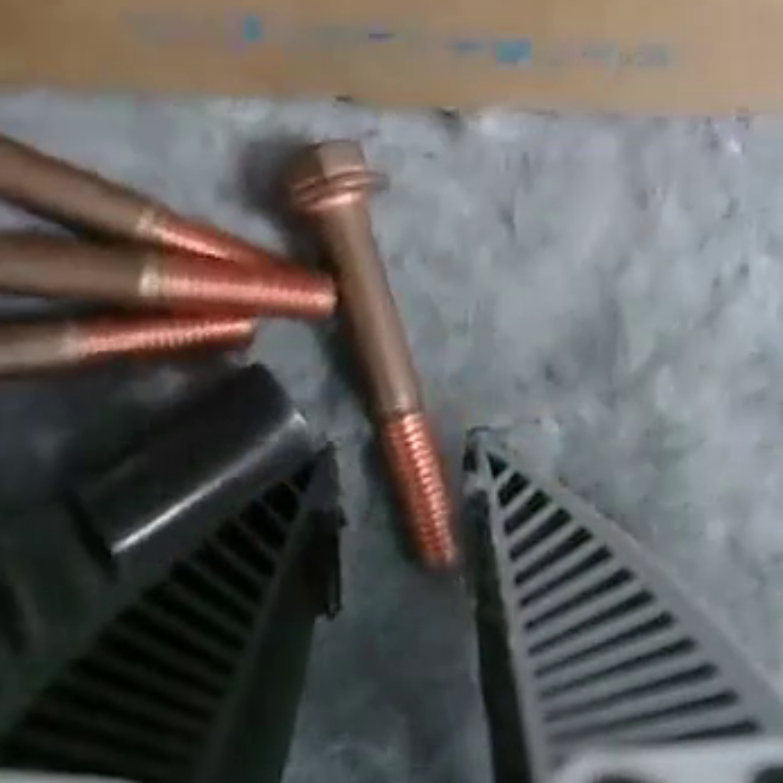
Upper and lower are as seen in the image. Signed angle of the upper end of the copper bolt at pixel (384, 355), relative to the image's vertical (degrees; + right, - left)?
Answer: -16
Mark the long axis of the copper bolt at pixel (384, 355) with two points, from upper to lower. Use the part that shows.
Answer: (322, 144) and (446, 568)
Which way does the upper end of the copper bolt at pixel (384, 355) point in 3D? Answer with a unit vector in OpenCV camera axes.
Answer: (-0.28, -0.96, -0.02)
